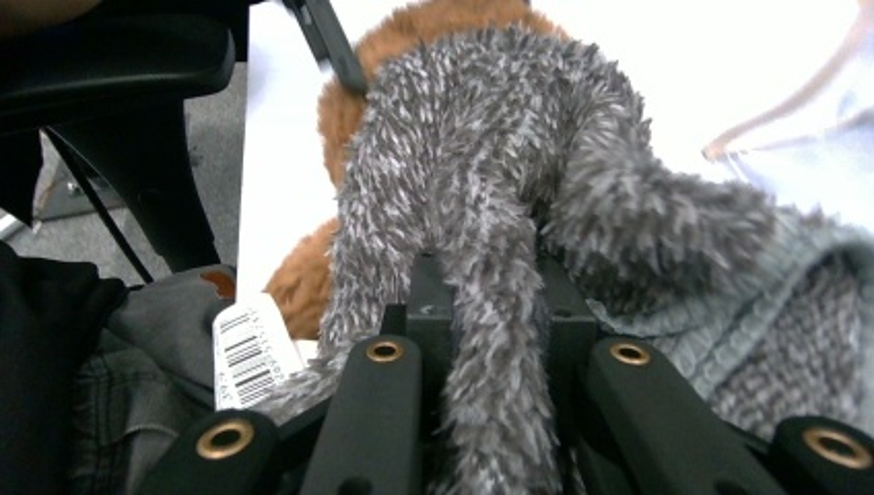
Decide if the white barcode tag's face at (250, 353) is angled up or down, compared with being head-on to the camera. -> up
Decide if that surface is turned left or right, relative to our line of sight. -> left
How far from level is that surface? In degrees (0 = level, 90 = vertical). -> 2°
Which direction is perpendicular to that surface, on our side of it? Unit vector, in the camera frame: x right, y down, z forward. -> x=-0.09, y=-0.54, z=-0.84
